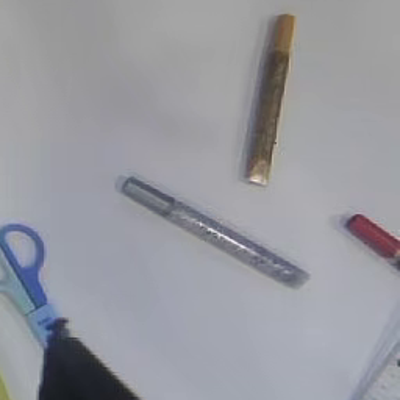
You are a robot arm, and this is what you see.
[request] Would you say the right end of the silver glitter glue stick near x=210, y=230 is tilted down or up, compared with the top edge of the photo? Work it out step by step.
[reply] Ends: right x=304, y=283; left x=123, y=182
Result: down
